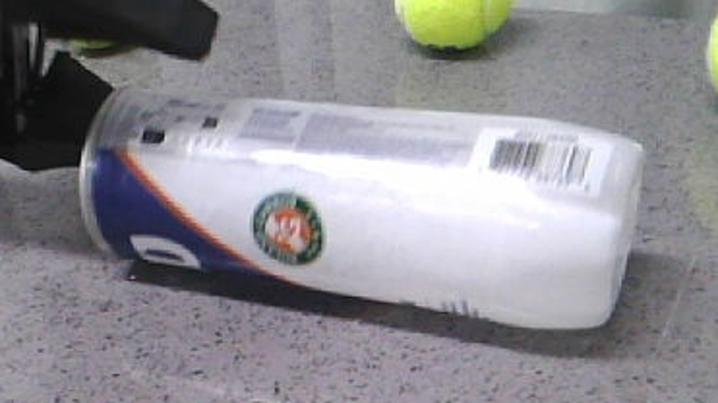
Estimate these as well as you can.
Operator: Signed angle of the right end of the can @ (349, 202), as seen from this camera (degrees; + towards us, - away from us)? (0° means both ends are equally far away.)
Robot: 18
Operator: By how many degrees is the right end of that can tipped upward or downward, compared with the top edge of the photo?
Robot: 10 deg downward
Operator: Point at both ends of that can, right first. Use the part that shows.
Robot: (629, 251) and (83, 155)
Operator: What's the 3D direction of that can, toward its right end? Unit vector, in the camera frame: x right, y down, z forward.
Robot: [0.94, 0.18, -0.28]
